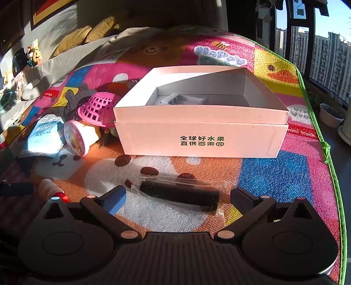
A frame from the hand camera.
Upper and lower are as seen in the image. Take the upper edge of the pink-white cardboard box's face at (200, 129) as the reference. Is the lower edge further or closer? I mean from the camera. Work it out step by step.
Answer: Normal (right, down, forward): (-0.12, 0.59, -0.80)
Result: further
